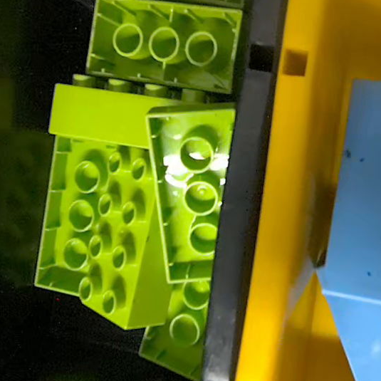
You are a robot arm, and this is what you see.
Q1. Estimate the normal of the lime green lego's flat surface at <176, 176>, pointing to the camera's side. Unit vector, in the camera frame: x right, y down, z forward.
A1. (-0.18, 0.17, -0.97)

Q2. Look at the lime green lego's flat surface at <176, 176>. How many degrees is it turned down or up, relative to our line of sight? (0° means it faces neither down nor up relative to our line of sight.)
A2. 9 degrees down

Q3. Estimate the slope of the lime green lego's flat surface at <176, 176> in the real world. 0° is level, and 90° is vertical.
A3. 14 degrees

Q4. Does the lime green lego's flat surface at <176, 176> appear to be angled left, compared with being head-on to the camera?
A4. yes

